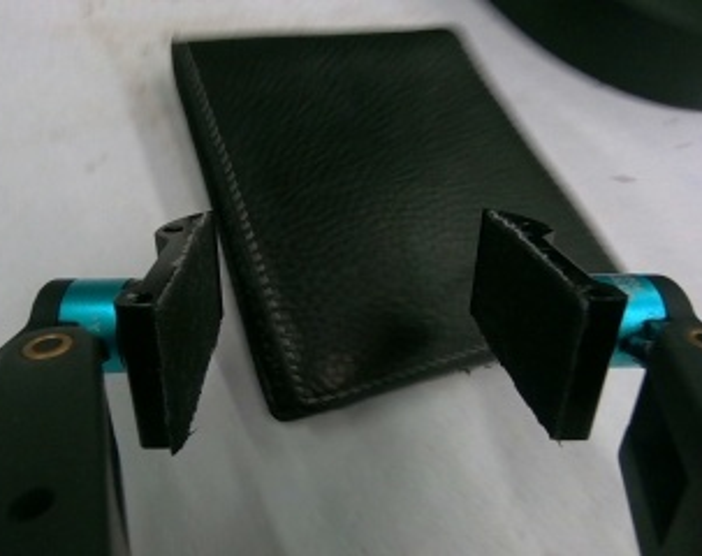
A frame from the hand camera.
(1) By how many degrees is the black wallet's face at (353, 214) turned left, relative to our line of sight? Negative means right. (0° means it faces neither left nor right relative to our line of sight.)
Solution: -18
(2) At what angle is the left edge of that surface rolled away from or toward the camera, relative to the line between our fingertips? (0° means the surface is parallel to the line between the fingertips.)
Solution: 10 degrees toward
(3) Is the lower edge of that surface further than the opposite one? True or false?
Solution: False
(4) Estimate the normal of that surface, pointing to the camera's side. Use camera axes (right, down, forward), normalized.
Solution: x=0.26, y=-0.46, z=-0.85
